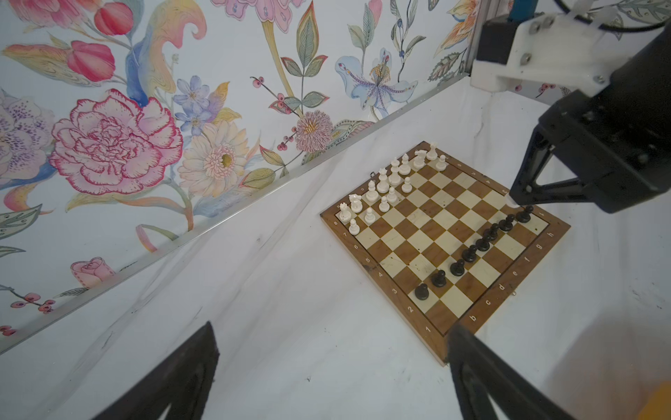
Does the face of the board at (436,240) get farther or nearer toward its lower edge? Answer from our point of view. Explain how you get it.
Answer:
Normal (right, down, forward): (-0.15, -0.61, -0.78)
Result: nearer
